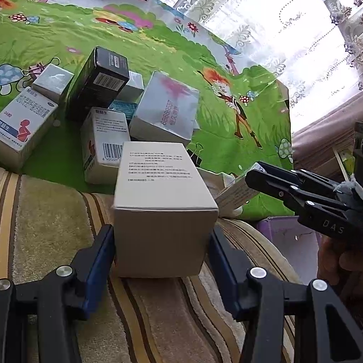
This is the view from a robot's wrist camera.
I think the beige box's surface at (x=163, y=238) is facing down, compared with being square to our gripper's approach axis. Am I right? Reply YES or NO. YES
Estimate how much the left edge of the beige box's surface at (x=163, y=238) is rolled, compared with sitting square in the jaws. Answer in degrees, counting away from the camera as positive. -3
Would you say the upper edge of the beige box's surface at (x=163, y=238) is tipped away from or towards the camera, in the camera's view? towards
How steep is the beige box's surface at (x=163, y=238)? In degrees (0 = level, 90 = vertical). 62°
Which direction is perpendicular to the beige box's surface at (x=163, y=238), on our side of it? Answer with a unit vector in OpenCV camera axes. [0.15, 0.48, -0.86]
